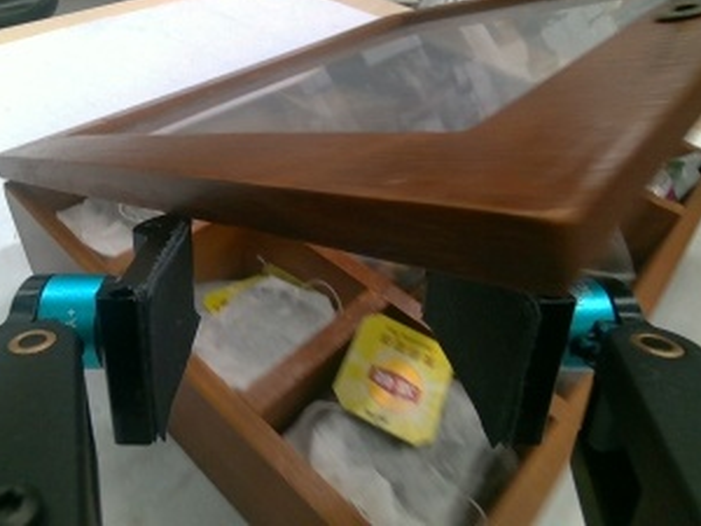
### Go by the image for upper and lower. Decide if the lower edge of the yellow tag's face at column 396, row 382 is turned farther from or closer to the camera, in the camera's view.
Closer to the camera

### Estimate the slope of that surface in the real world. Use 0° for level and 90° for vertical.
8°

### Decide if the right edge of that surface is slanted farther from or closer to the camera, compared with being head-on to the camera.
Farther from the camera

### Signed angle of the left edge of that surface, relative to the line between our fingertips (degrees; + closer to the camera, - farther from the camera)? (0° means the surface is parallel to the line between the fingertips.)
8

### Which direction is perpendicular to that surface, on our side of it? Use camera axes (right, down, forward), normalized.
x=0.27, y=-0.61, z=-0.74

